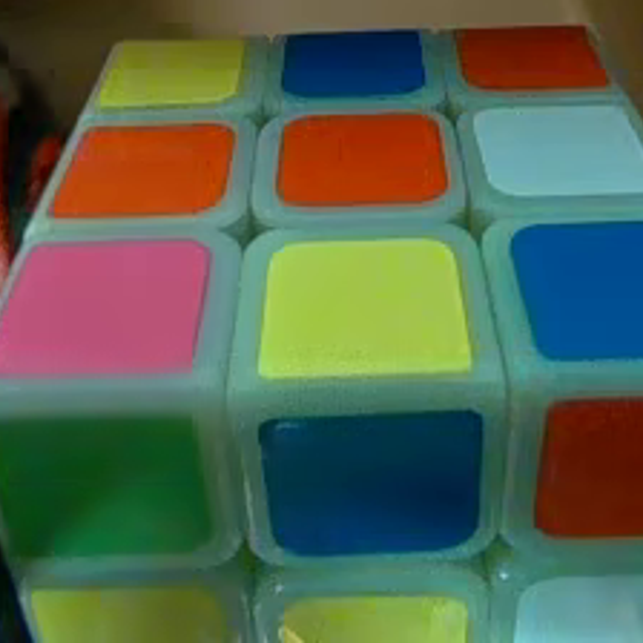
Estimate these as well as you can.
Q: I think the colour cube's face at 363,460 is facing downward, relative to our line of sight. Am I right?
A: yes
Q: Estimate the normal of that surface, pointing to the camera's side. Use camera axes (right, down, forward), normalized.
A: [-0.02, 0.64, -0.77]
